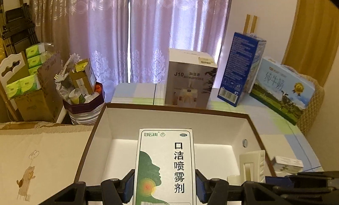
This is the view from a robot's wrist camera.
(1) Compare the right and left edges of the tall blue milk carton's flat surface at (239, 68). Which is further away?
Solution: The left edge
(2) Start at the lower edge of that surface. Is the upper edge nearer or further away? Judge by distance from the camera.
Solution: Nearer
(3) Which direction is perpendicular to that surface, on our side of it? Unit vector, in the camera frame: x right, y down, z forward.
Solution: (-0.62, 0.39, -0.67)
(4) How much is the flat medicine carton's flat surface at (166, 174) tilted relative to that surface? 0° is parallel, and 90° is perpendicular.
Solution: 78°
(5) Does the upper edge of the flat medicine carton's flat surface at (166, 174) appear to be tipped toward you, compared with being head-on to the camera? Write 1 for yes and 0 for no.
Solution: 0
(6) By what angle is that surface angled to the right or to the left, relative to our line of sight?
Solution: 1° to the right
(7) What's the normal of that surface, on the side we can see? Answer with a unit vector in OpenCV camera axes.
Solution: (0.03, -0.67, -0.74)
